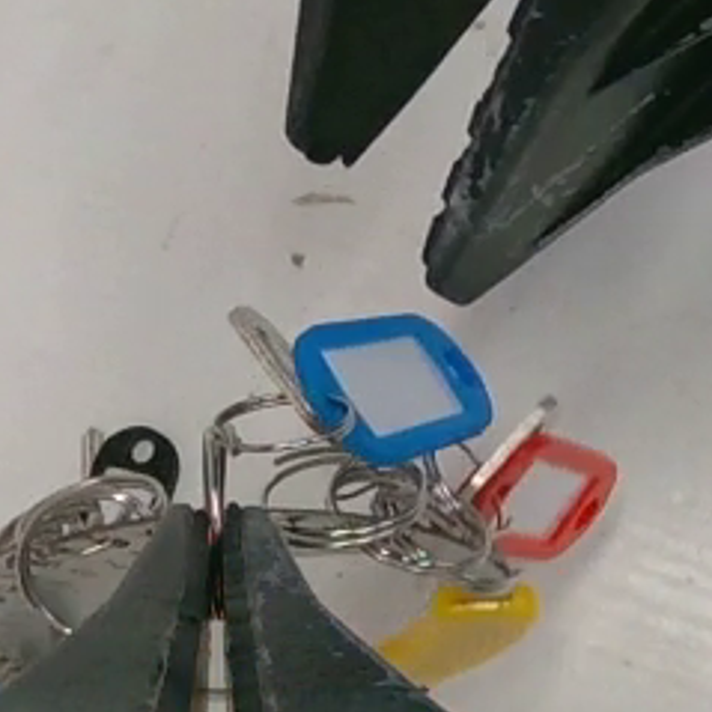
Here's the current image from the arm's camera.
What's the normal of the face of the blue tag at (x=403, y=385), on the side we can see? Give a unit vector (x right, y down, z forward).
(0.45, -0.61, -0.65)

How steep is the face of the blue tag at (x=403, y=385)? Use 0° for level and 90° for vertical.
49 degrees.

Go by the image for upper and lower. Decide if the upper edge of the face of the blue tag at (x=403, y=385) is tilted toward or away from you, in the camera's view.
Away from me.

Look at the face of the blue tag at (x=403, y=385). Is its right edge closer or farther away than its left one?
Farther away.

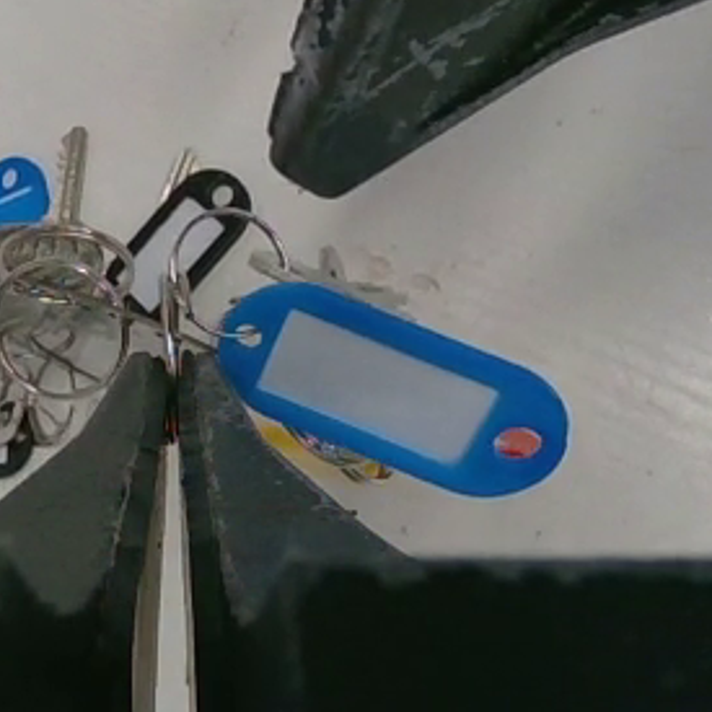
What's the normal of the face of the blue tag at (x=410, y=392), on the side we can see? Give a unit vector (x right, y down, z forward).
(0.05, 0.32, -0.95)

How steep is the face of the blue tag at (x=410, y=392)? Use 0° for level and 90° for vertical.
30 degrees.

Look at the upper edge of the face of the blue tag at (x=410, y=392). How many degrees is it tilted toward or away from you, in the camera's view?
Toward me by 21 degrees.

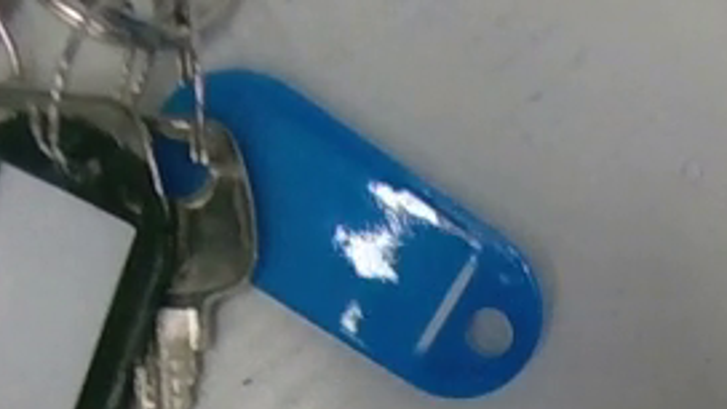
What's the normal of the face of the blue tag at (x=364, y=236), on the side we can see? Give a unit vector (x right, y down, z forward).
(-0.10, -0.16, -0.98)

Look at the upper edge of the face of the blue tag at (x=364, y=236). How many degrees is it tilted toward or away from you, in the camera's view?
Away from me by 8 degrees.

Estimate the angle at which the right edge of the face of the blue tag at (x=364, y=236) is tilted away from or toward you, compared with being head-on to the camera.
Toward me by 6 degrees.

